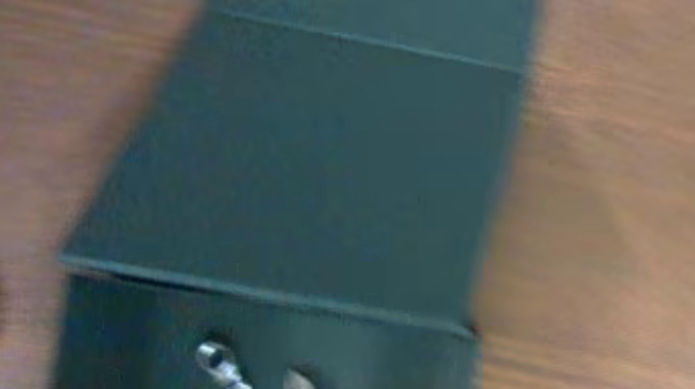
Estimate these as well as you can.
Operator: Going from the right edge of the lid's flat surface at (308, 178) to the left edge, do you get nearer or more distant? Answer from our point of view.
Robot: More distant
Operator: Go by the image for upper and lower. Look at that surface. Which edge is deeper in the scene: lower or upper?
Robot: Upper
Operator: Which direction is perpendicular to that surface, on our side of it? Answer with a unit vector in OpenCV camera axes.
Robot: x=-0.18, y=-0.65, z=-0.74
